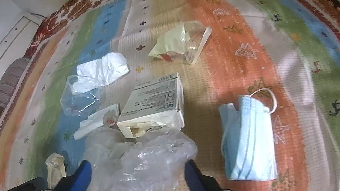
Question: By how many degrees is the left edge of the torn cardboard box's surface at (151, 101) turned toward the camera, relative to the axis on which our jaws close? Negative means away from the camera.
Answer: -24

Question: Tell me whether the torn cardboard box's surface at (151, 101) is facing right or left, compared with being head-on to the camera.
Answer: Left

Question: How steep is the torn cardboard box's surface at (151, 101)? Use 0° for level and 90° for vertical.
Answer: 28 deg

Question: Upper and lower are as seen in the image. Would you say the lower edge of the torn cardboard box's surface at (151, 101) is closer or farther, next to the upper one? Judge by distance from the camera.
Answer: Closer

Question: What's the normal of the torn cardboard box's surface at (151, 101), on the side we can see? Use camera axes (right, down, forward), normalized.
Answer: x=-0.31, y=-0.85, z=-0.42

